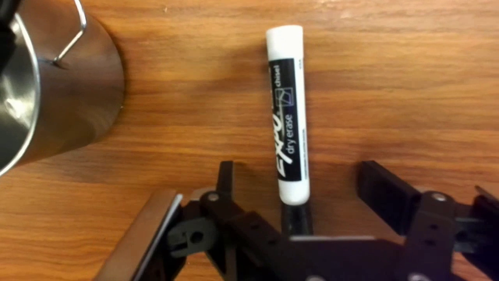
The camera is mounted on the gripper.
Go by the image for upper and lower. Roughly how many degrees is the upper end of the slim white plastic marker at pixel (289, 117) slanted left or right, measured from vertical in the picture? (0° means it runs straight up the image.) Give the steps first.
Ends: upper (284, 25); lower (294, 205)
Result: Left by 3°.
